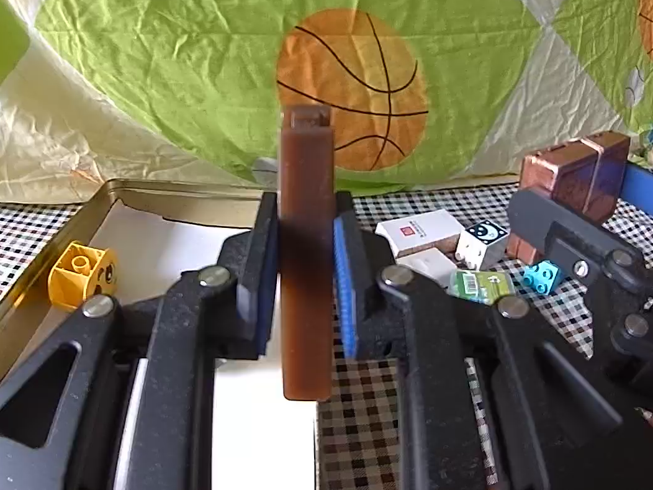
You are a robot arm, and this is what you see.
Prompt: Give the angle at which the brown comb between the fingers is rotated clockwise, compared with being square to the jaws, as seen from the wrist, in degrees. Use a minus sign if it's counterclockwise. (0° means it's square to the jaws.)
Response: -2

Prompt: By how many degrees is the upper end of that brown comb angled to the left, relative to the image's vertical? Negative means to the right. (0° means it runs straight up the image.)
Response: 1

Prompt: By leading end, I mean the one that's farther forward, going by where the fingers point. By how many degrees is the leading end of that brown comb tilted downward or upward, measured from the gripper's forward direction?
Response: up by 72°

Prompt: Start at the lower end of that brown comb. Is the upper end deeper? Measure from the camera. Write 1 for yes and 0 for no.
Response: 0

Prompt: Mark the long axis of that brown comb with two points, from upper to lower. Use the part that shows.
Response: (303, 105) and (310, 402)

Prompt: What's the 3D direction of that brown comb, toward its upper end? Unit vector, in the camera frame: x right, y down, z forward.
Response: x=-0.01, y=-0.95, z=-0.31

